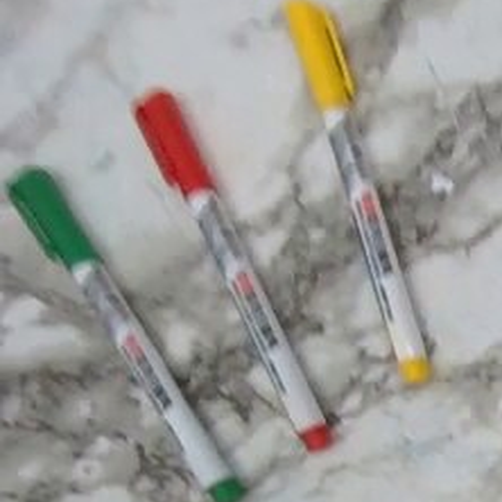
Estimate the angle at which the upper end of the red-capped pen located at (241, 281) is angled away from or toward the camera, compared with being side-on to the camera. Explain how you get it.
Ends: upper (148, 92); lower (322, 448)
Axis, lower to upper (right, down, forward): (-0.35, -0.85, 0.39)
Result: 22° away
